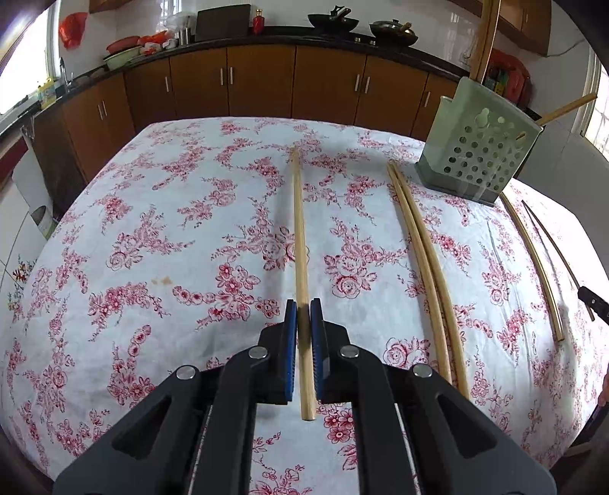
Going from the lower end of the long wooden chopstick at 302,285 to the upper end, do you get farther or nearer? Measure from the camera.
farther
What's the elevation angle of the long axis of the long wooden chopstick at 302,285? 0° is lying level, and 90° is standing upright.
4°
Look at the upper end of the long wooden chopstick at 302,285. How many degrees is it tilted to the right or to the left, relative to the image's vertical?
3° left
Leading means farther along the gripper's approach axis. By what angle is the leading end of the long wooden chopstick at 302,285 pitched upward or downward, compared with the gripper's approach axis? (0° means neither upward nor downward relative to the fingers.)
33° up
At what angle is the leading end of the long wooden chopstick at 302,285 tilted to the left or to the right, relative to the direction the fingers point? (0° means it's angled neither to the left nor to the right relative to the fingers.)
3° left
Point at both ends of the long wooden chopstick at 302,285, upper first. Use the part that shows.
295,147 and 309,421
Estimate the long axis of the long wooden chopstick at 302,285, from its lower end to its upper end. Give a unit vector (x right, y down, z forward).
(-0.05, -0.75, 0.66)
